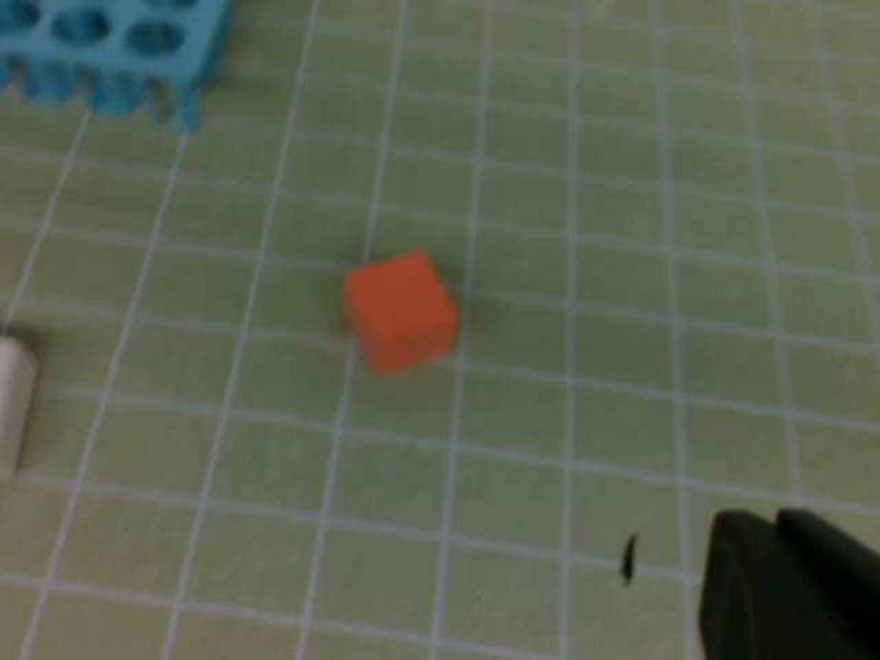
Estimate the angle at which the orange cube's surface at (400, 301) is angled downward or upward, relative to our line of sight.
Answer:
up by 28 degrees
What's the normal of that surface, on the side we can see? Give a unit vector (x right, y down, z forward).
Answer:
(0.08, -0.45, -0.89)
